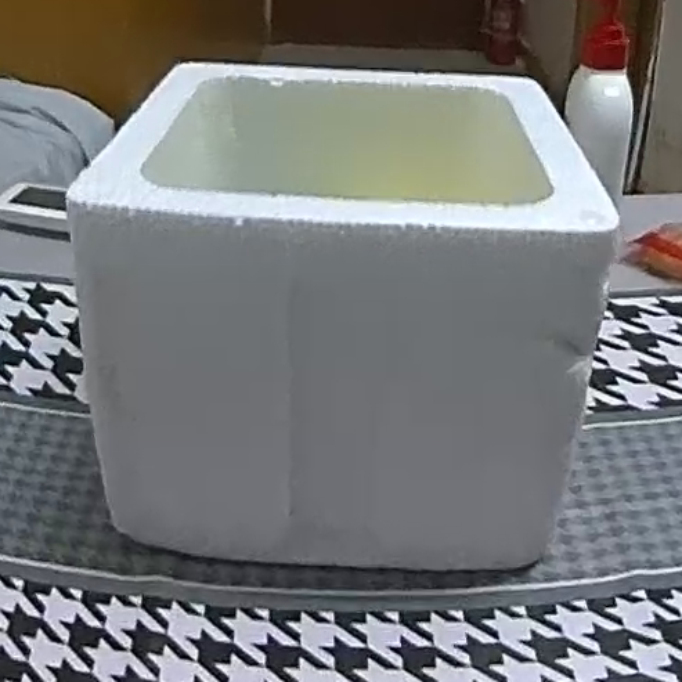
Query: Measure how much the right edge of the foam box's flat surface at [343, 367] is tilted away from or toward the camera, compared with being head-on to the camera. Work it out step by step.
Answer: Normal (right, down, forward): (-0.03, 0.56, -0.83)
Result: Toward by 2 degrees
